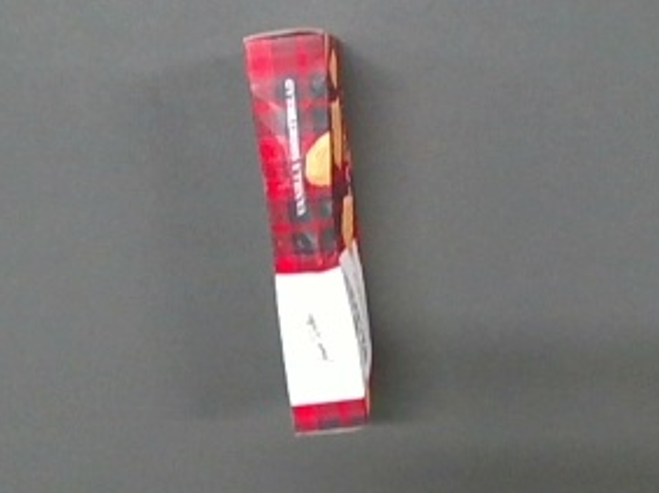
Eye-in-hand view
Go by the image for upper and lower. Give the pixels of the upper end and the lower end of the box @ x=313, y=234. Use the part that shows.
x=286, y=30 and x=338, y=429

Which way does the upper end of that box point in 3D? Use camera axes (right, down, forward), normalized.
[-0.12, -0.98, -0.18]

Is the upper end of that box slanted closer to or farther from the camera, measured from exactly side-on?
Closer

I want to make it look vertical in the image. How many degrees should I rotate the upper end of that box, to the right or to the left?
Turn it right by 7°

